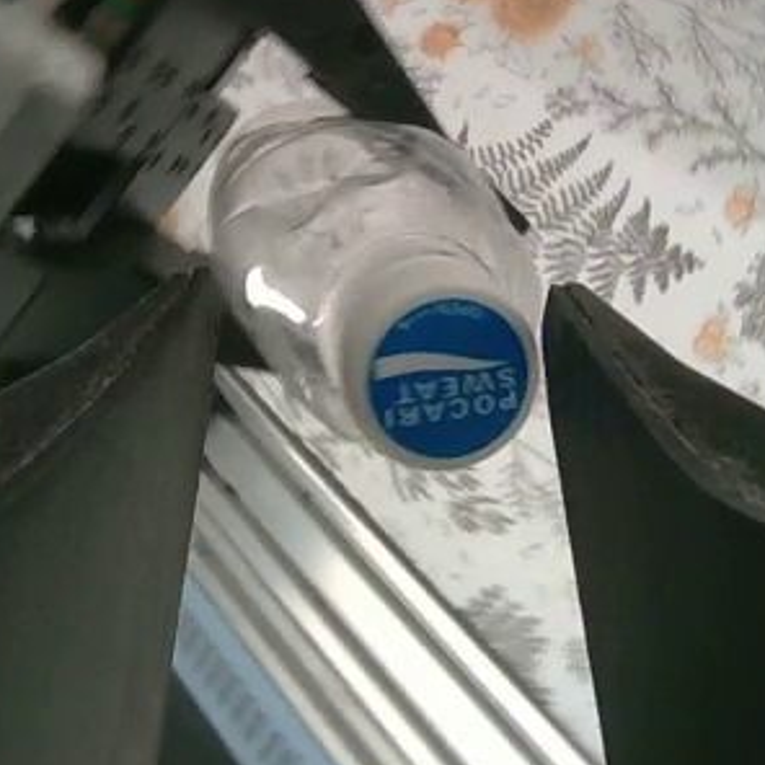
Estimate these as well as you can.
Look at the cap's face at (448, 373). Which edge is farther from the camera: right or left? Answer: Right
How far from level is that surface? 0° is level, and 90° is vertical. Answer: 45°
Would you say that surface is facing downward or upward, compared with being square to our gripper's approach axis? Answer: Up
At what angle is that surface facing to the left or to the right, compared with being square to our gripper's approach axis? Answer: Right by 12°
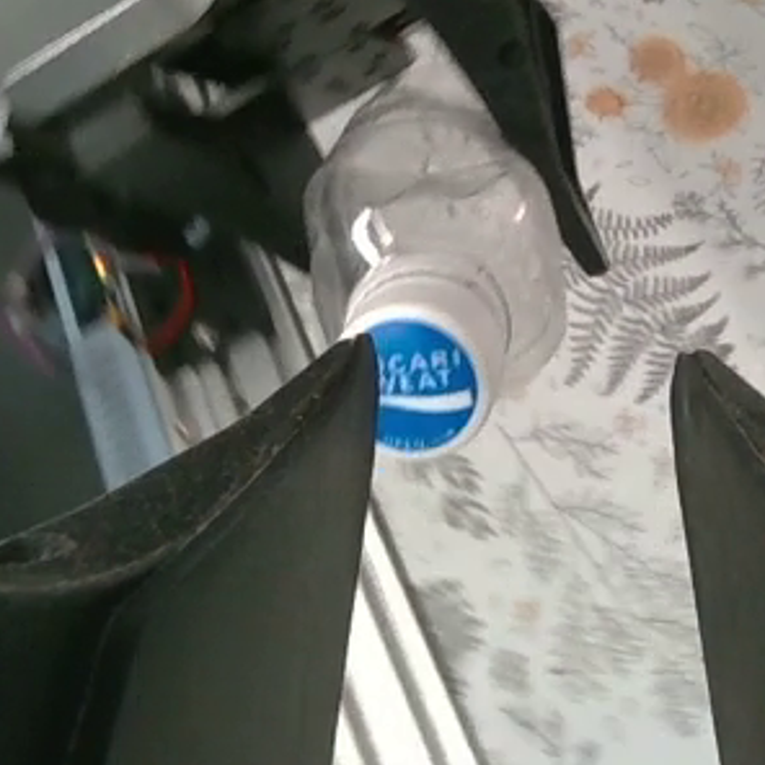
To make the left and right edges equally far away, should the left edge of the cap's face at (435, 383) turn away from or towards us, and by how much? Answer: Turn it towards us by 9°
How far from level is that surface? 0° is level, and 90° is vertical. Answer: 40°
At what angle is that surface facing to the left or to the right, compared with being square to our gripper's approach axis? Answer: Left by 3°
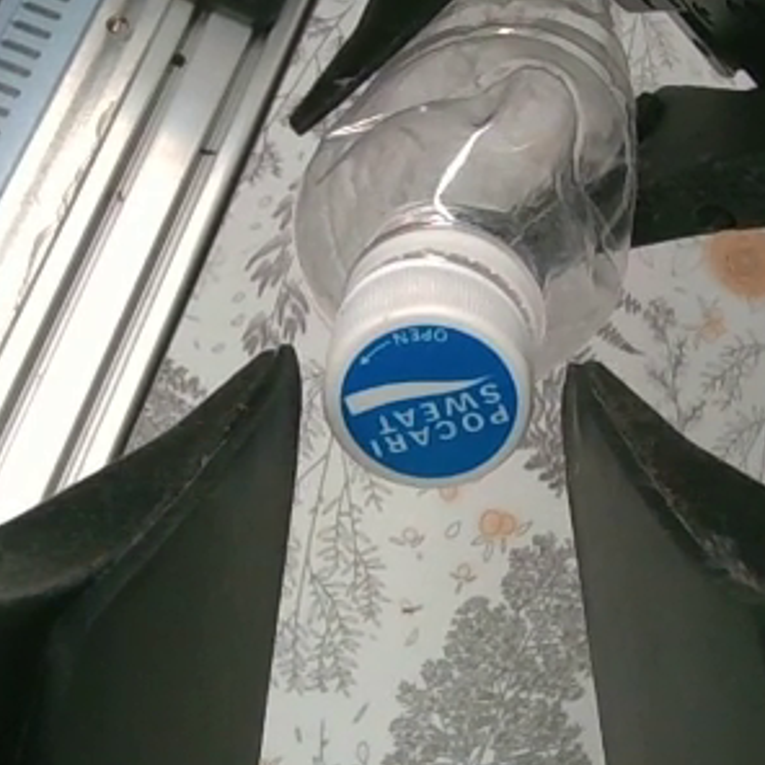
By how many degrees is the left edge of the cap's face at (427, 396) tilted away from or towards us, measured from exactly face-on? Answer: 0°
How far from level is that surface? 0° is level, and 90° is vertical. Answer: 43°
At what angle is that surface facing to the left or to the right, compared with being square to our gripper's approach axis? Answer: Right by 1°
